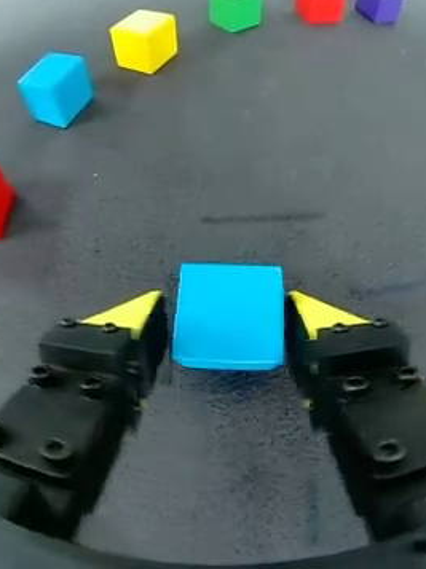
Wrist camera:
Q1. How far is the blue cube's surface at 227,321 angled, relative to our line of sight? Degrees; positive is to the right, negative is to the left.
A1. -1

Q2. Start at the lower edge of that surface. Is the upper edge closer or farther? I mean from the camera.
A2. farther

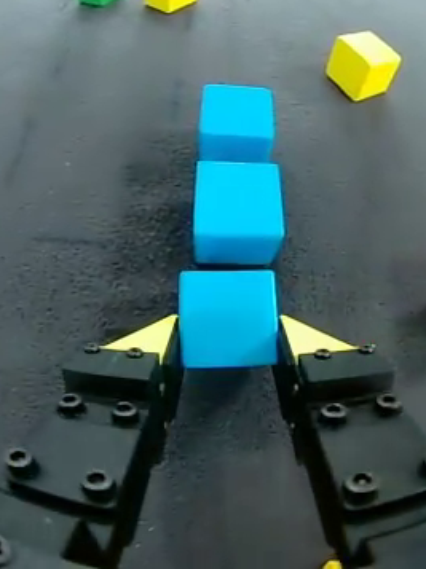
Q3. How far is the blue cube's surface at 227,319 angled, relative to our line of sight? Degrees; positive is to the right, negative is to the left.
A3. 3

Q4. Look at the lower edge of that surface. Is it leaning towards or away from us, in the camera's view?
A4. towards

